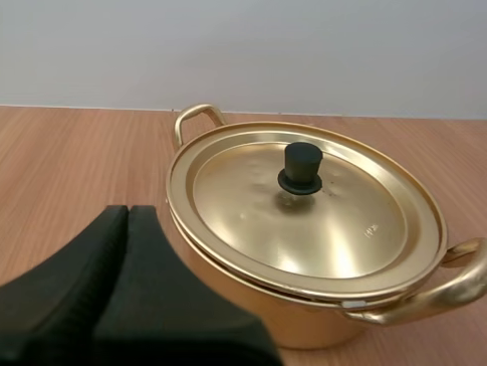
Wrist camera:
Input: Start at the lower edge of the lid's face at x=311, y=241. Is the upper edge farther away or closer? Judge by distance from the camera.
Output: Farther away
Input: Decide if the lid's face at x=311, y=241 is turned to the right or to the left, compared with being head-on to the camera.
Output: Right
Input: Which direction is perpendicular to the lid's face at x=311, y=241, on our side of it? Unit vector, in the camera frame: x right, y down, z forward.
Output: x=0.10, y=-0.82, z=-0.57
